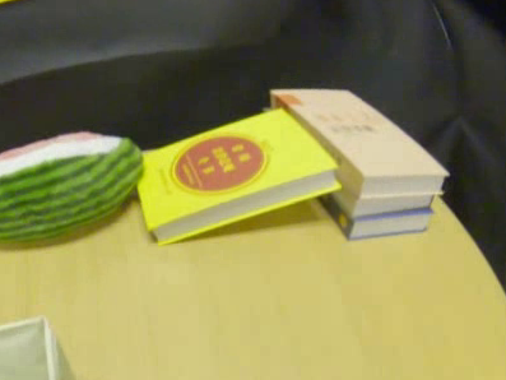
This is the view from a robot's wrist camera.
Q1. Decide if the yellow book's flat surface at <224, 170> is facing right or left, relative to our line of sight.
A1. Left

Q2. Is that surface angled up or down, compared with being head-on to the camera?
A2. Up

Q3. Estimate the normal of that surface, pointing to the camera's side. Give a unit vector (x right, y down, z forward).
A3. [-0.21, -0.69, -0.70]

